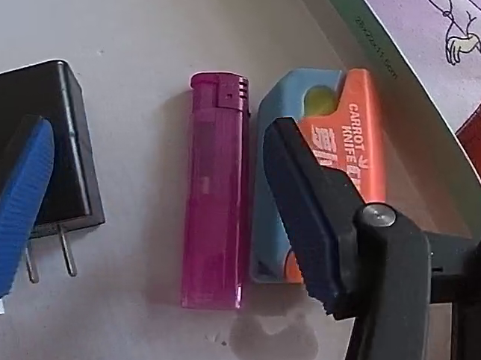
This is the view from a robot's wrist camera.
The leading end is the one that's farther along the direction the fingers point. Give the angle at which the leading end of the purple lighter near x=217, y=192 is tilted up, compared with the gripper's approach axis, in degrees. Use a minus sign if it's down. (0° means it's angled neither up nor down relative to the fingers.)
42
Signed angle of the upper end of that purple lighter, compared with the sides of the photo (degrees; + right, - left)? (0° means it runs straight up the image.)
3
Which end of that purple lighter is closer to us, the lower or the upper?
lower
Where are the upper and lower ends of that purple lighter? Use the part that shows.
x=222, y=72 and x=209, y=310
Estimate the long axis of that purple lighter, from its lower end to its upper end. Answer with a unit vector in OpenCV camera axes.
(0.02, -0.98, 0.20)
